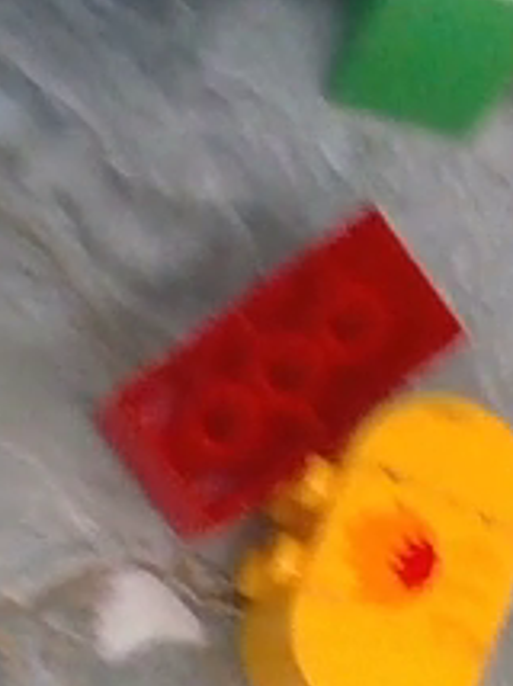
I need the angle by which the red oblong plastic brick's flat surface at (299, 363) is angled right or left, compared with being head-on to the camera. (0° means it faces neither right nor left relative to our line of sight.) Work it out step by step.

Normal (right, down, forward): x=0.29, y=-0.22, z=-0.93
Result: right by 19°

